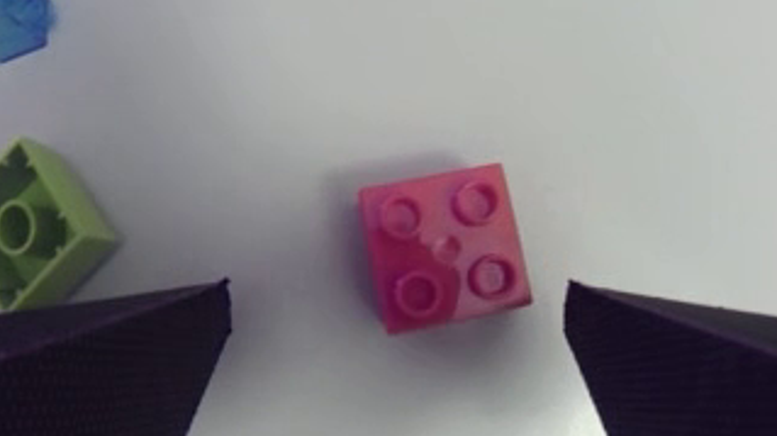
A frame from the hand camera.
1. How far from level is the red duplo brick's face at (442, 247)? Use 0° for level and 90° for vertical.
1 deg
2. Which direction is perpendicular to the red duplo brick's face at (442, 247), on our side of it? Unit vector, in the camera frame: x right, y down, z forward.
[0.04, -0.10, -0.99]
